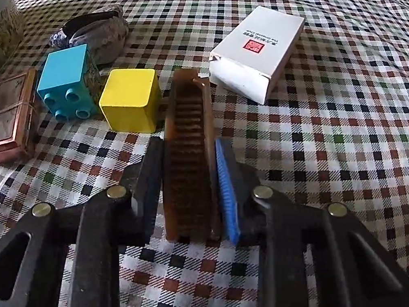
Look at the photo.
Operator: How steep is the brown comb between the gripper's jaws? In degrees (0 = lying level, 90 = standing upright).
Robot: 6 degrees
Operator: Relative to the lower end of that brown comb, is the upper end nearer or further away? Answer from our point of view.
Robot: Further away
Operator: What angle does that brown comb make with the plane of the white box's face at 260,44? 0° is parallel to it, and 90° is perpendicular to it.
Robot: 6 degrees
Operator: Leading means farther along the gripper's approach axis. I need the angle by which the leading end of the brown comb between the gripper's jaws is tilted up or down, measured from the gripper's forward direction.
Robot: Up by 36 degrees
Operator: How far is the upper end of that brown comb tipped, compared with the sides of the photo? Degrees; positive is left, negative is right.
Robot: 2
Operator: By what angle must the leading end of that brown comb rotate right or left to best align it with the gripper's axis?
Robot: Turn it right by 1 degree
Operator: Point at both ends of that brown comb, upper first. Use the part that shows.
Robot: 188,69 and 193,241
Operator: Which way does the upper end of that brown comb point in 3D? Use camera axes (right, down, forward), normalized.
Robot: (-0.06, -0.92, 0.38)
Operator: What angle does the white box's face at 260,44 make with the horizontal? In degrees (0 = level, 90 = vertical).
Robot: 0 degrees
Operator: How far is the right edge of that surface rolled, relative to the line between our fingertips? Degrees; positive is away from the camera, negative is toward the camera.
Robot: -5
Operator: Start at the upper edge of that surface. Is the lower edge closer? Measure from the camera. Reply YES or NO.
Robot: YES
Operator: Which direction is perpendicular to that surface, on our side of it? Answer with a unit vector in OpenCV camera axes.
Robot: (-0.03, -0.47, -0.88)
